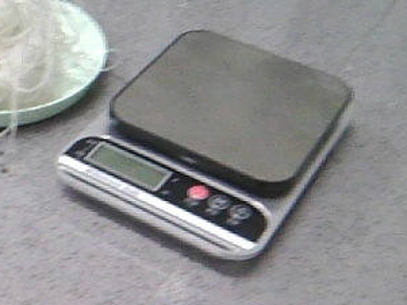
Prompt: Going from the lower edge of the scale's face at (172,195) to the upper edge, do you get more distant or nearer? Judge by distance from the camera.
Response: more distant

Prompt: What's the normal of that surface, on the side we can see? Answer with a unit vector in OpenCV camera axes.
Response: [0.17, -0.71, -0.69]

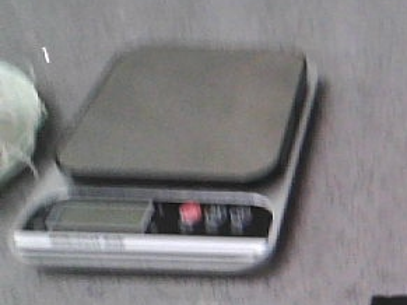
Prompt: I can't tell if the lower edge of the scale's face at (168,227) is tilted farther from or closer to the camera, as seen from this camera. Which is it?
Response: closer

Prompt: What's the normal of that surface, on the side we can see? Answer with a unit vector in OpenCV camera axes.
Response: [-0.21, -0.65, -0.73]

